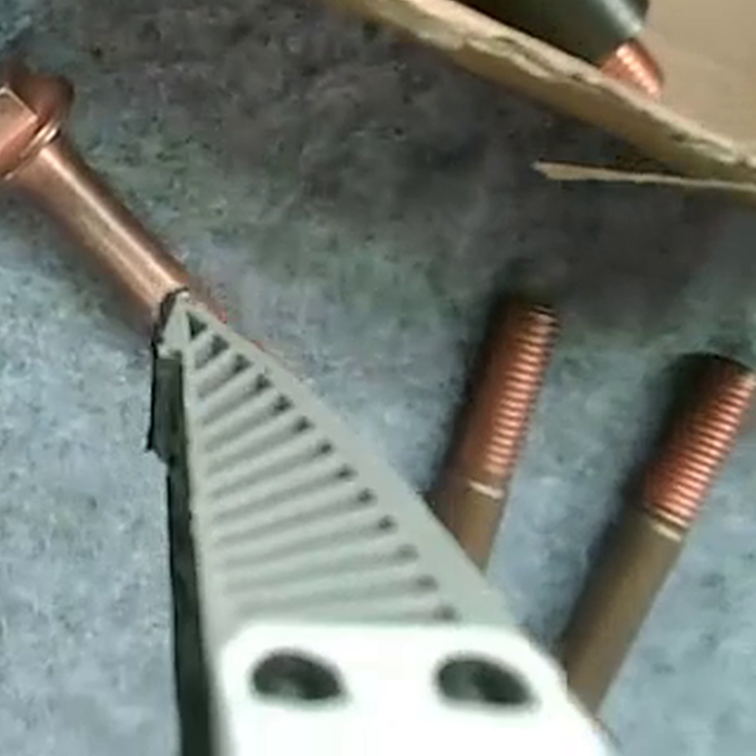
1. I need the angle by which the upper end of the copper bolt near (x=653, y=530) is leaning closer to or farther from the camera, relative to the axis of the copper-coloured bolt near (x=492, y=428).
Farther by 7 degrees.
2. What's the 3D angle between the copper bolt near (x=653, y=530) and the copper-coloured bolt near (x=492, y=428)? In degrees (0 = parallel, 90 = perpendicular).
10 degrees.
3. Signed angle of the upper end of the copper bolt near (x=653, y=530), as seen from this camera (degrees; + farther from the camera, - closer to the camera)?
-5
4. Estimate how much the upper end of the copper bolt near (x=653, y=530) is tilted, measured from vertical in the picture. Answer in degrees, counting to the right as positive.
28
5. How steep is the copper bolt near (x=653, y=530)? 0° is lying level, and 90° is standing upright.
3 degrees.
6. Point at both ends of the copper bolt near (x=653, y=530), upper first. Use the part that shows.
(x=739, y=364) and (x=566, y=694)
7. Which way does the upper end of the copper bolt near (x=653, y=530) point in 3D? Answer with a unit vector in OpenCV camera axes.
(0.45, -0.89, -0.08)
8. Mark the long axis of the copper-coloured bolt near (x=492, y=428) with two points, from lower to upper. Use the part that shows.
(x=452, y=554) and (x=531, y=303)
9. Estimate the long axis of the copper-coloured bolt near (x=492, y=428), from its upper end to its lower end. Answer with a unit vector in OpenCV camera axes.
(-0.30, 0.94, 0.17)
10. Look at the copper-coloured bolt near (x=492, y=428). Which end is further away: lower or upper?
Lower.
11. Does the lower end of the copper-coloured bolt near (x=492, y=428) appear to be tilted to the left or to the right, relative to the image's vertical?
Left.
